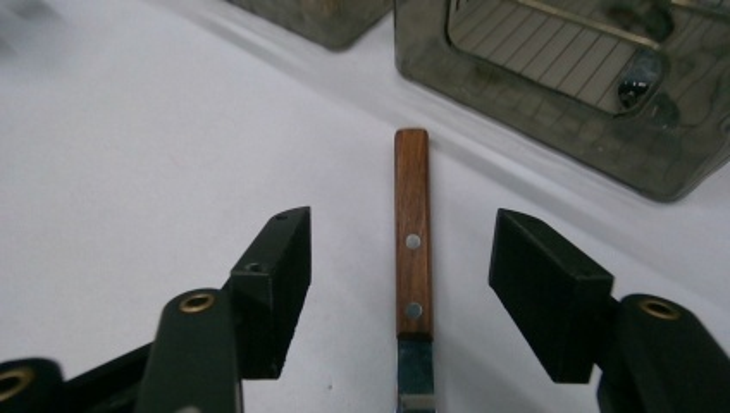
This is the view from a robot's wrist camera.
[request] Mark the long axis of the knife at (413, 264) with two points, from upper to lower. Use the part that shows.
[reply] (411, 129) and (414, 412)
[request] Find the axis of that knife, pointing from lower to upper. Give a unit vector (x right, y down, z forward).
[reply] [0.05, -0.88, 0.46]
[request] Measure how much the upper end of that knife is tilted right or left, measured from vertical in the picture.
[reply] 1° left
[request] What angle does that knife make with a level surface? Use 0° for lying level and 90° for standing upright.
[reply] 3°
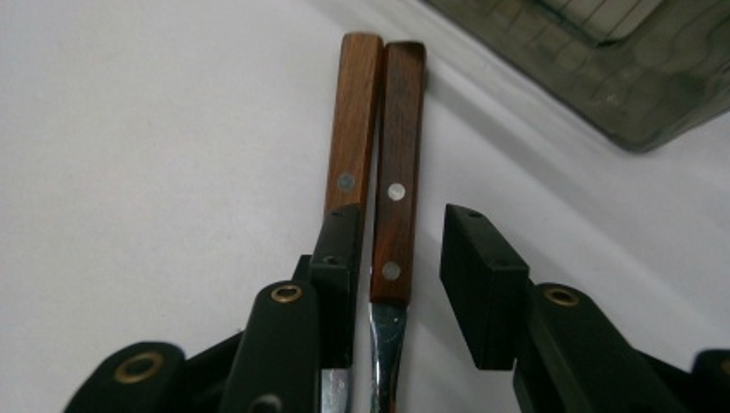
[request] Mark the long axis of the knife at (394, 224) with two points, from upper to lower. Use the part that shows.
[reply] (406, 41) and (382, 412)
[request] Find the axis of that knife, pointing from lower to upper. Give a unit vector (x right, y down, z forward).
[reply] [0.08, -0.98, 0.18]
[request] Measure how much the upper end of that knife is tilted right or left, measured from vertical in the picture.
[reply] 4° right
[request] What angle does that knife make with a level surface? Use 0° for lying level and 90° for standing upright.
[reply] 3°
